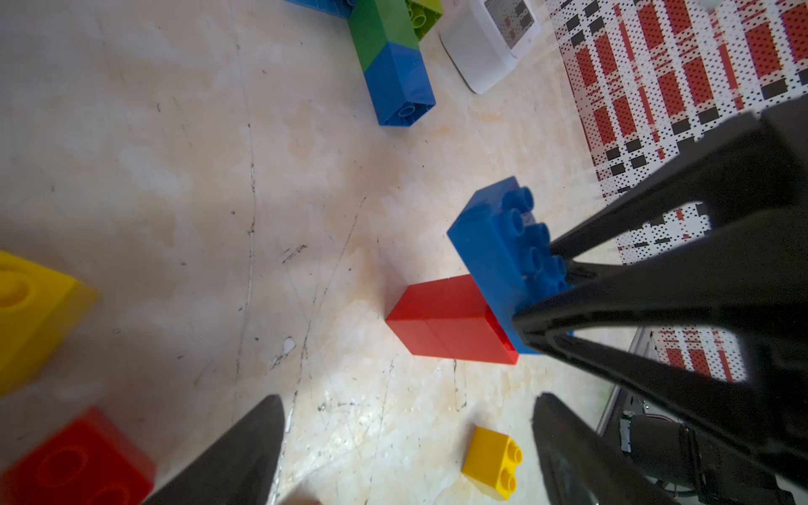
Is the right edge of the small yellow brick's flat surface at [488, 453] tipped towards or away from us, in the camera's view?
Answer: towards
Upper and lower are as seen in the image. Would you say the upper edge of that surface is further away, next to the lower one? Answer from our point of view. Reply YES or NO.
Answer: YES
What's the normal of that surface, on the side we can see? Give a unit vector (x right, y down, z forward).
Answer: [-0.62, -0.71, -0.33]
